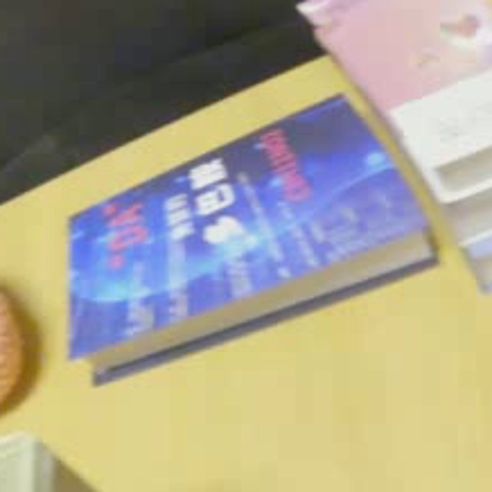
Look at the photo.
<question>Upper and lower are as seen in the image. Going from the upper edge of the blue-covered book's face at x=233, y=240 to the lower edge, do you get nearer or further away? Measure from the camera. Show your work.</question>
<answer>Normal (right, down, forward): x=-0.40, y=-0.65, z=-0.64
Result: nearer</answer>
